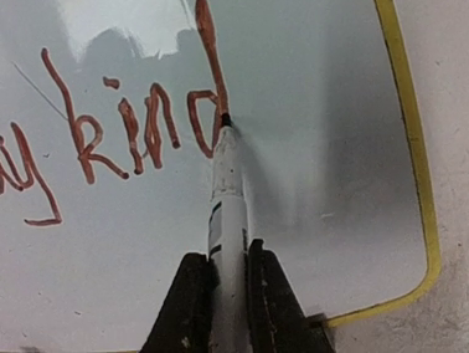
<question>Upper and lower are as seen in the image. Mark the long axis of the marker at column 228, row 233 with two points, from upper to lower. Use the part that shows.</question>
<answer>column 226, row 113 and column 231, row 352</answer>
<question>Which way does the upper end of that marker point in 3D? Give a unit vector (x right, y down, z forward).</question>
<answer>[-0.03, -0.56, 0.83]</answer>
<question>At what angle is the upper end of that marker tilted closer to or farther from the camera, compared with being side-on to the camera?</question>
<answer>54° farther from the camera</answer>
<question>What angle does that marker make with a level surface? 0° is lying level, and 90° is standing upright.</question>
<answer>31°</answer>
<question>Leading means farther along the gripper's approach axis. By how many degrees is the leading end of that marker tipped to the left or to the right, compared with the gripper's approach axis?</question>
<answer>1° to the left</answer>
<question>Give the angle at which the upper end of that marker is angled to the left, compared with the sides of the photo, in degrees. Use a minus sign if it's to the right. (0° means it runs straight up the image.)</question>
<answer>1</answer>
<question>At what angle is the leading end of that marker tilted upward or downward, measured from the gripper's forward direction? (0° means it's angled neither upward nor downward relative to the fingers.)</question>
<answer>9° downward</answer>
